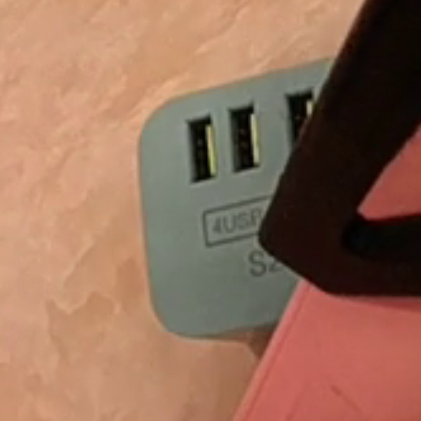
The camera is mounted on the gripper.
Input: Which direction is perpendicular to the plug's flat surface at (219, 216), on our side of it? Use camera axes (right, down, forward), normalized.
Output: [-0.45, -0.17, -0.88]
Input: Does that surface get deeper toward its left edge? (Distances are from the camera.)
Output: Yes
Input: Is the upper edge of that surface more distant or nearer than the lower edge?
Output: More distant
